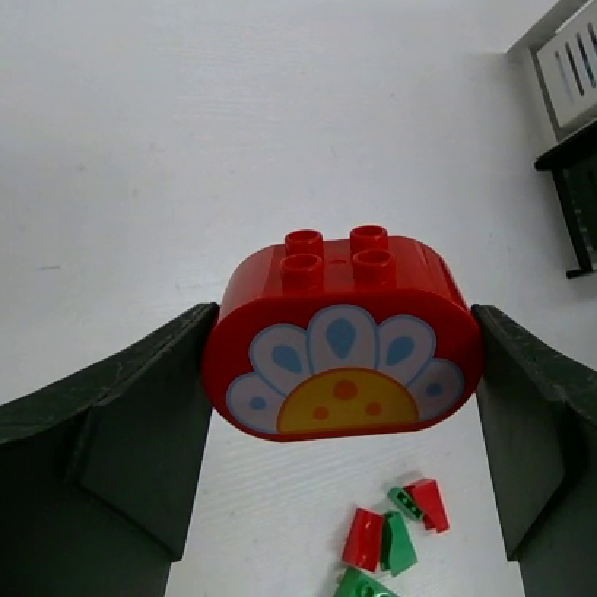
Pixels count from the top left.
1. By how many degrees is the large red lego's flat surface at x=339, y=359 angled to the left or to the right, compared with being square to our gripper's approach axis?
4° right
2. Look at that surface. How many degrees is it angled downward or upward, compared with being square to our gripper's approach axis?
30° up
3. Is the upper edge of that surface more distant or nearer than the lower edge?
nearer
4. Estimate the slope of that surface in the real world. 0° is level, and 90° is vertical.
42°
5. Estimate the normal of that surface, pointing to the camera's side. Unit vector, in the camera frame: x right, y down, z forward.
(-0.05, 0.43, -0.90)
